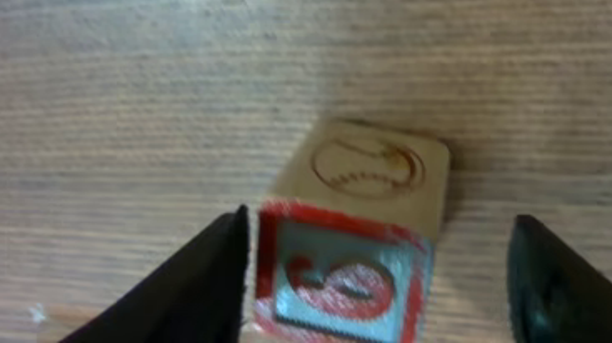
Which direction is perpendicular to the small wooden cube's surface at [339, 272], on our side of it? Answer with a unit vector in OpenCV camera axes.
(-0.25, 0.46, -0.85)

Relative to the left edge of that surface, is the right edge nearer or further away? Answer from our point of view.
Nearer.

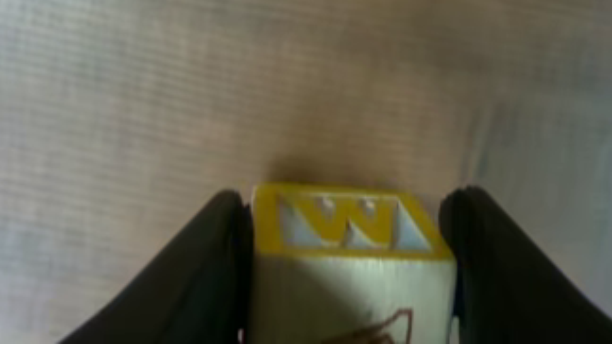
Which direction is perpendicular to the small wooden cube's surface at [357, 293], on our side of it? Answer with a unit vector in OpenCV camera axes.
(0.01, 0.31, -0.95)

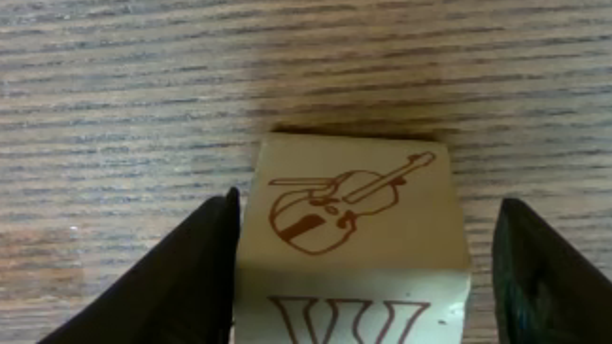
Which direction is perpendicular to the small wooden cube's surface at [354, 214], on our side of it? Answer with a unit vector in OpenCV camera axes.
(-0.01, -0.74, -0.67)

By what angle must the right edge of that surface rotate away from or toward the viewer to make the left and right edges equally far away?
Turn it toward the viewer by 3°.

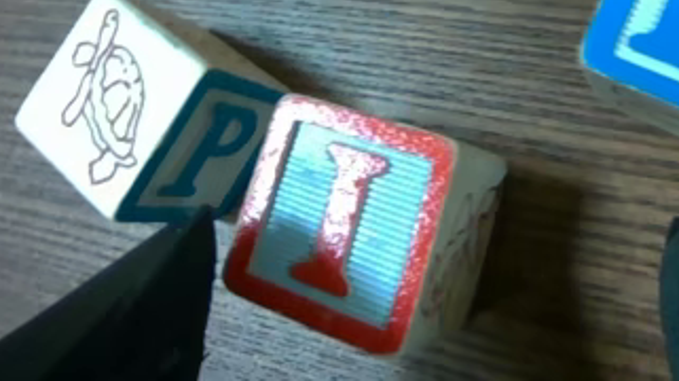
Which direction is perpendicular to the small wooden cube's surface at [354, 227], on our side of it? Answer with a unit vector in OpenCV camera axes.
(-0.44, -0.06, -0.90)

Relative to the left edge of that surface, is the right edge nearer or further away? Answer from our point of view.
Nearer.

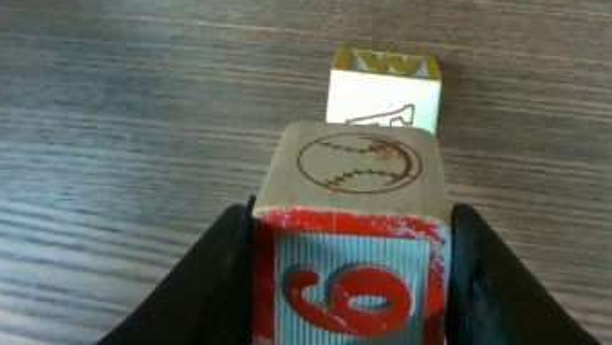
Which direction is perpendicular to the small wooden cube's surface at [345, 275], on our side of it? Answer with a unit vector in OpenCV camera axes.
(-0.14, 0.38, -0.91)

